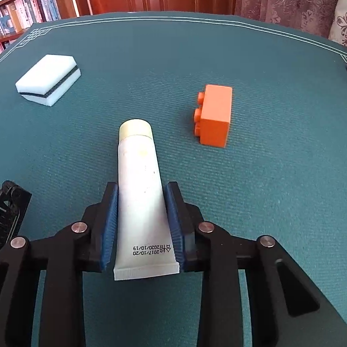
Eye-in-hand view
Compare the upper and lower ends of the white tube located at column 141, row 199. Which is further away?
the upper end
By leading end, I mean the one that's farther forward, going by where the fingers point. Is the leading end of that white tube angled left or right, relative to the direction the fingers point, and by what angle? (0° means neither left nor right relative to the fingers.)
6° left
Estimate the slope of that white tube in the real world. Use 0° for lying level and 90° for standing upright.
5°
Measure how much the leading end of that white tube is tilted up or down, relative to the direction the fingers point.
32° up
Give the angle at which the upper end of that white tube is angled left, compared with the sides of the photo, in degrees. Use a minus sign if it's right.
6
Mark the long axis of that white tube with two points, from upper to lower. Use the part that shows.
column 134, row 119 and column 150, row 278
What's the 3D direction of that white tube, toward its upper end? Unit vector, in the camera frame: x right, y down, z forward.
x=-0.18, y=-0.84, z=0.52
